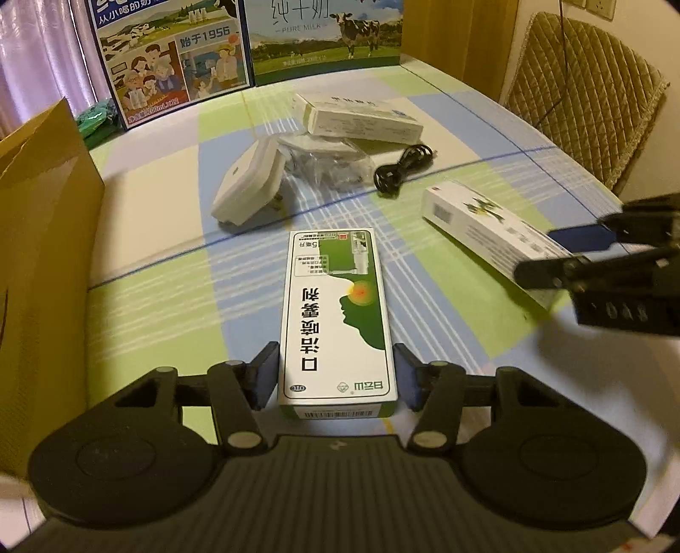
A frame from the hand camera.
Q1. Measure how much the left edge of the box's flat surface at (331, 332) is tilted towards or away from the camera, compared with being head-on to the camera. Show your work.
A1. Normal (right, down, forward): (0.00, -0.60, -0.80)
Result: Away by 1 deg.

